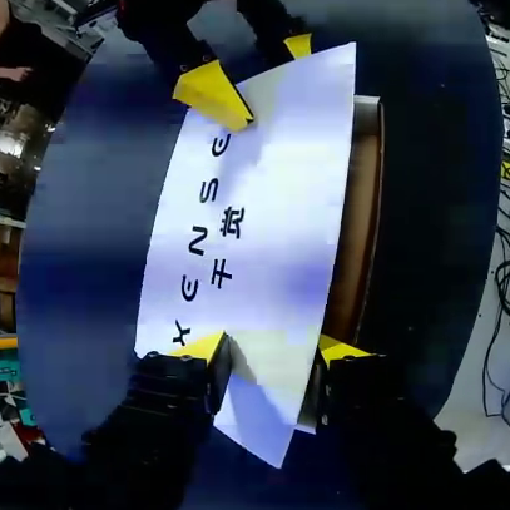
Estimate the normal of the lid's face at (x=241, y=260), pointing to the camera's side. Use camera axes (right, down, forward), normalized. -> x=-0.60, y=-0.17, z=-0.78
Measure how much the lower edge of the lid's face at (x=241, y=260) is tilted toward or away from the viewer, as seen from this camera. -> toward the viewer by 12 deg
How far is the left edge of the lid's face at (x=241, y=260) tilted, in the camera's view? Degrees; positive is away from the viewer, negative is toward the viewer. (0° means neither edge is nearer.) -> 41
